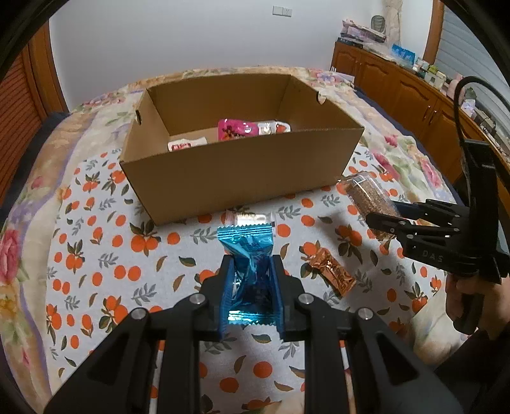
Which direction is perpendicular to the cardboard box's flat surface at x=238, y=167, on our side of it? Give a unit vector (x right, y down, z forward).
[0.33, 0.80, -0.50]
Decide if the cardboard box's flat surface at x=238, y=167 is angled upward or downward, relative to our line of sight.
Downward.
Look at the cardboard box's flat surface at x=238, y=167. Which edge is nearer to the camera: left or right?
The left edge.
